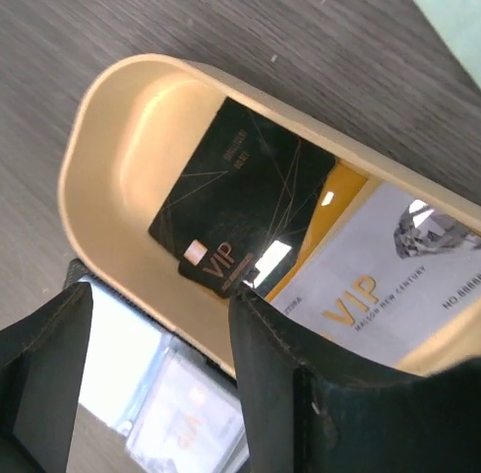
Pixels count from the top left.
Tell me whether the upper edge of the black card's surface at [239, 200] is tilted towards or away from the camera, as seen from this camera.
Towards

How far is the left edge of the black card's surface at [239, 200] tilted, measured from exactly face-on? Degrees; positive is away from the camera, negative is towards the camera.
21

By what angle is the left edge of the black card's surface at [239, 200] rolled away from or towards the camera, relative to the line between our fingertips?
Away by 30°

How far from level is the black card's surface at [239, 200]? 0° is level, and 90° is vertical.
0°

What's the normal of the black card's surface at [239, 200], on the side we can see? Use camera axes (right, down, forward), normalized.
[-0.34, 0.27, -0.90]

